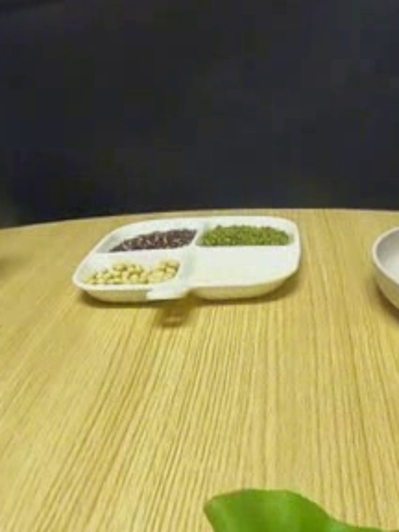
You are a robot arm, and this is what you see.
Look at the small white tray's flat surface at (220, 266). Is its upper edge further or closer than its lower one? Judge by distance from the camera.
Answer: Further.
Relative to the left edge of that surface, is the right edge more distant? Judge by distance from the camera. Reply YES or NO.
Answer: NO
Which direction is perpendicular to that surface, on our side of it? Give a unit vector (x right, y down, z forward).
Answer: (-0.12, -0.92, -0.36)
